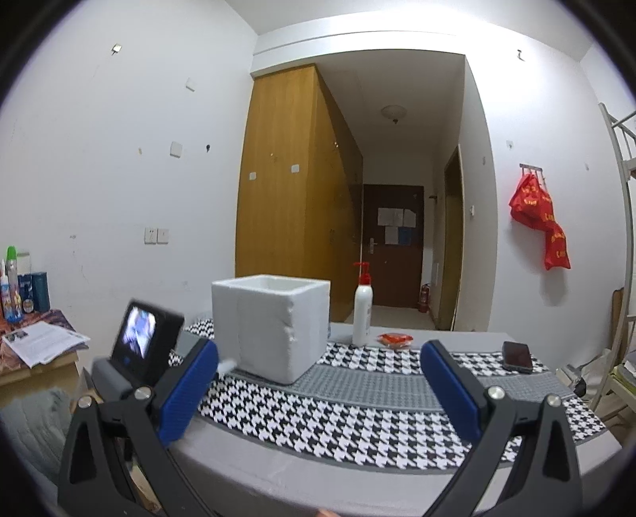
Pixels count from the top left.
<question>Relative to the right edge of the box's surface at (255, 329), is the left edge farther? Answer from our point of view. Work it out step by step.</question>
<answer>Normal (right, down, forward): (-0.38, 0.03, -0.92)
Result: yes</answer>
